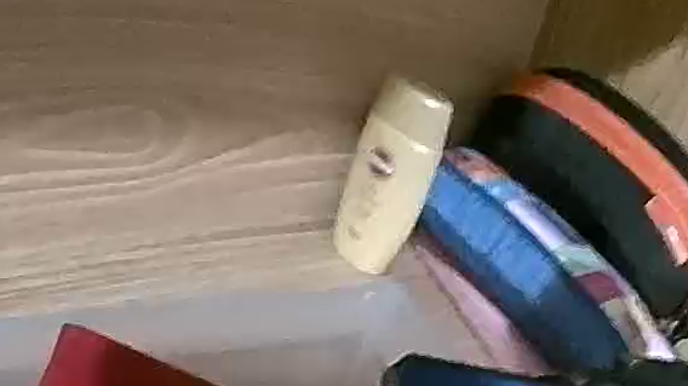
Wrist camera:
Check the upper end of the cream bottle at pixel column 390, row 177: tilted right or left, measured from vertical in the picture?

right

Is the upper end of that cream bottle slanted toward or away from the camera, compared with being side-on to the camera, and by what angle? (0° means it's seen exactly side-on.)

20° toward

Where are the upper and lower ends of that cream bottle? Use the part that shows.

column 420, row 82 and column 357, row 270

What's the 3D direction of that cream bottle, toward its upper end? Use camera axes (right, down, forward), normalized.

[0.31, -0.87, -0.37]

